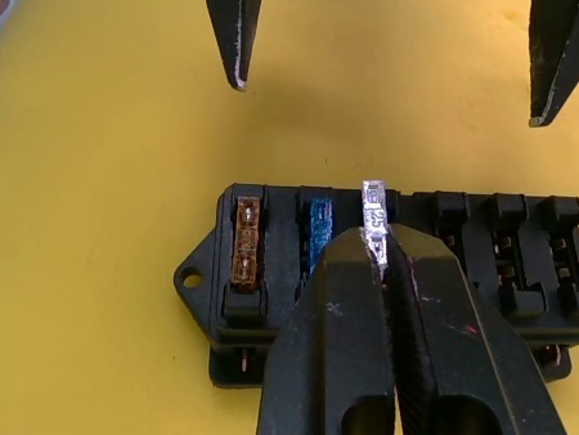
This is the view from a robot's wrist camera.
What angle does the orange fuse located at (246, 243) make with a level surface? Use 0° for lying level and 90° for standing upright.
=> 0°.
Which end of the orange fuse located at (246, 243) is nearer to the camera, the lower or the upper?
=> Lower.
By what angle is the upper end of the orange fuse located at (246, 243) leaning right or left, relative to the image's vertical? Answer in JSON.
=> {"direction": "right", "degrees": 5}
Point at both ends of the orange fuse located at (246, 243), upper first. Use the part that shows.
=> (250, 197) and (242, 290)
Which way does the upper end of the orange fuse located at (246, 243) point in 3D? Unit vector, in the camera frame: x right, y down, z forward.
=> x=0.05, y=-0.91, z=0.42
